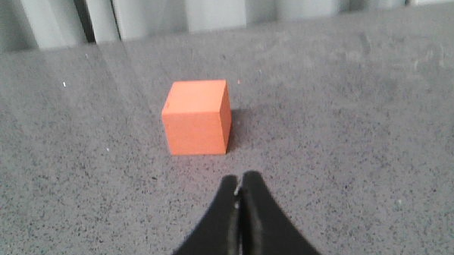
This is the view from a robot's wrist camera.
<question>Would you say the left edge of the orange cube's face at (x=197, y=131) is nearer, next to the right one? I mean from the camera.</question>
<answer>no</answer>
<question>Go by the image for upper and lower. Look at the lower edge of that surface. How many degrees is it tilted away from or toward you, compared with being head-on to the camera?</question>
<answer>away by 42 degrees</answer>
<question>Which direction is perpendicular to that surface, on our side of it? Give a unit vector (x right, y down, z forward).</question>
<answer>[-0.09, 0.65, -0.75]</answer>
